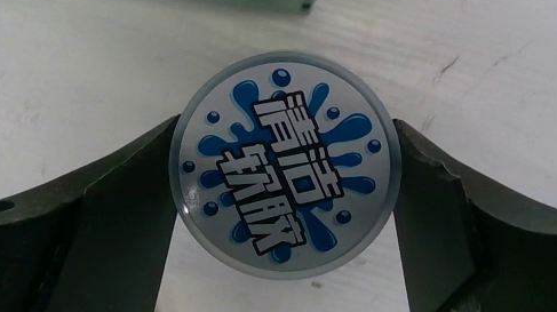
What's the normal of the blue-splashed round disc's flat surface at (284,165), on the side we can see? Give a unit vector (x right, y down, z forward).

x=-0.04, y=0.22, z=-0.97

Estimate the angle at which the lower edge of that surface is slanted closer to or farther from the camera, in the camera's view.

Farther by 14°.

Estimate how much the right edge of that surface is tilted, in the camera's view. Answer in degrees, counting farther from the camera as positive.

-1

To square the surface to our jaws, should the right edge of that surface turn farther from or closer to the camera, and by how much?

Turn it closer to the camera by 1°.

